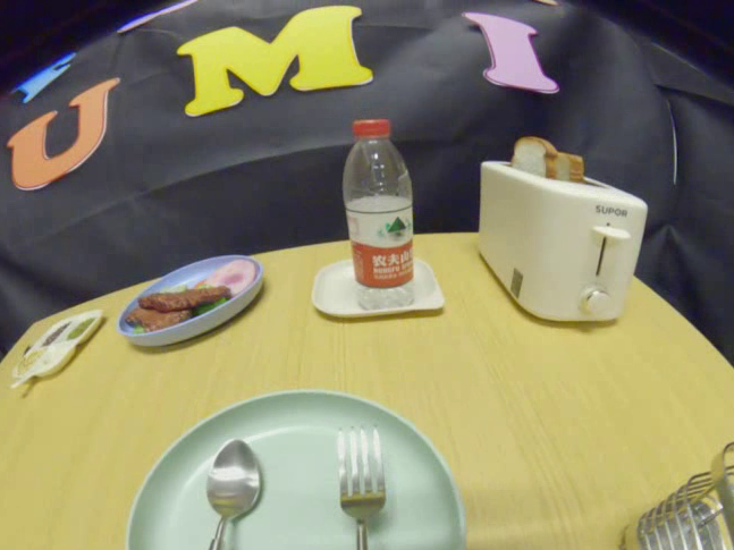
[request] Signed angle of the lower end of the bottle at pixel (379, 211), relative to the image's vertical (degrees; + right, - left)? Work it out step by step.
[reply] Ends: lower (385, 308); upper (373, 119)
Result: 4
